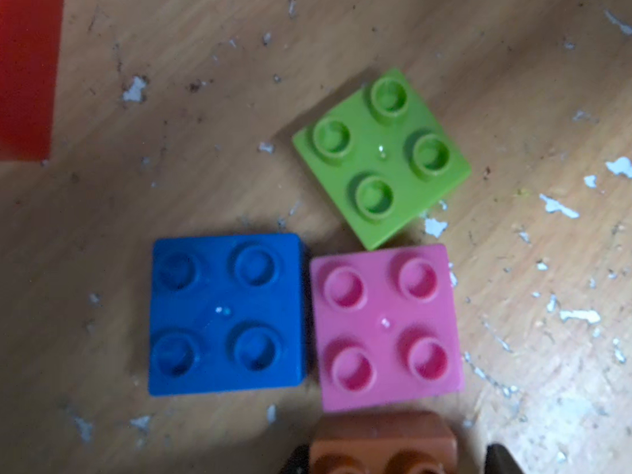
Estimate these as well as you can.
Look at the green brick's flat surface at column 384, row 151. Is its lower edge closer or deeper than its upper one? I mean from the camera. Closer
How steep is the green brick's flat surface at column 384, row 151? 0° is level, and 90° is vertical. 1°
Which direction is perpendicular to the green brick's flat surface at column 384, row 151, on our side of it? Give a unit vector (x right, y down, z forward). [-0.12, -0.17, -0.98]
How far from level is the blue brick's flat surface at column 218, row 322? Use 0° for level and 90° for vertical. 2°
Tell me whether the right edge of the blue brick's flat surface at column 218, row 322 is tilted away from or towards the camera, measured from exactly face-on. Towards
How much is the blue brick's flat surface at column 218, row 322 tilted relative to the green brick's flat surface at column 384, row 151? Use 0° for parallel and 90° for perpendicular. 3°
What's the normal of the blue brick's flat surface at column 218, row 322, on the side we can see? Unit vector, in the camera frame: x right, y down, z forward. [-0.10, -0.12, -0.99]
